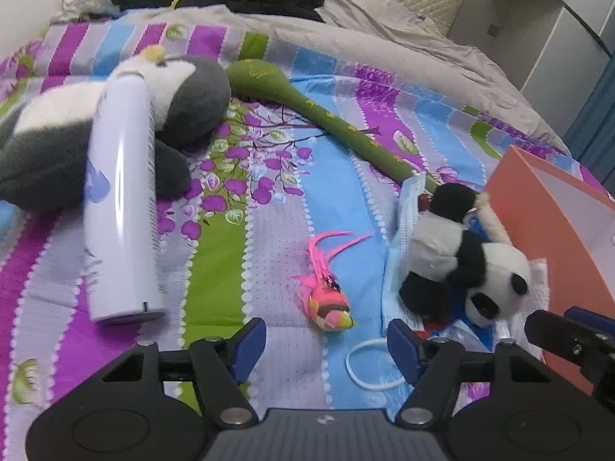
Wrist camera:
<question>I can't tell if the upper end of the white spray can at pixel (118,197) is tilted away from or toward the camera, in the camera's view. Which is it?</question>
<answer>Away</answer>
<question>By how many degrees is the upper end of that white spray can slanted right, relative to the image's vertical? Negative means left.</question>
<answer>1</answer>
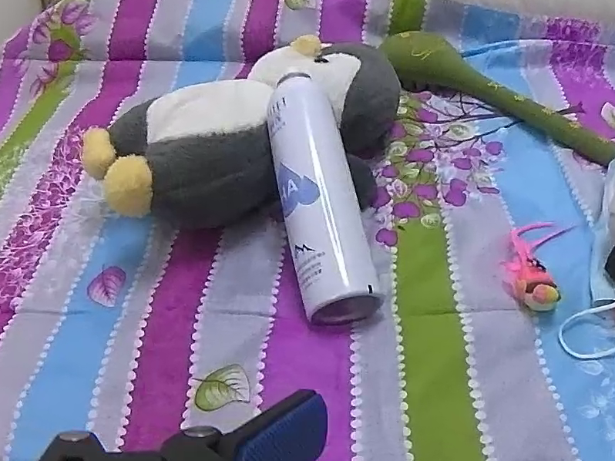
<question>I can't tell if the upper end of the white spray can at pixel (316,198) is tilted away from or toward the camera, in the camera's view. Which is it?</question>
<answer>Away</answer>
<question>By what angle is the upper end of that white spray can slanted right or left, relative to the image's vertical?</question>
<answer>12 degrees left</answer>
